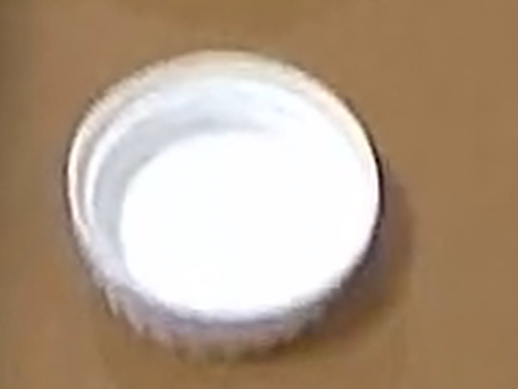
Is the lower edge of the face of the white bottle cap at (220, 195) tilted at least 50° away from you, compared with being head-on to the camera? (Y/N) N
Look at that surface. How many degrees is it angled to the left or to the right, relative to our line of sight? 0°
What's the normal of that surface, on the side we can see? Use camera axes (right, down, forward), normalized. (0.01, -0.44, -0.90)
